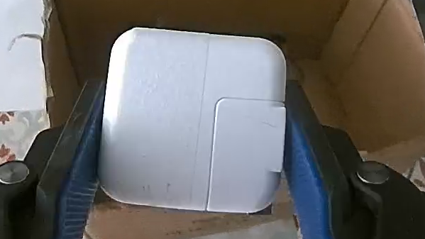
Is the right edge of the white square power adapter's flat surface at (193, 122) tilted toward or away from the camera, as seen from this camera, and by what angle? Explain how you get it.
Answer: Normal (right, down, forward): x=0.06, y=-0.02, z=-1.00
Result: away by 1°
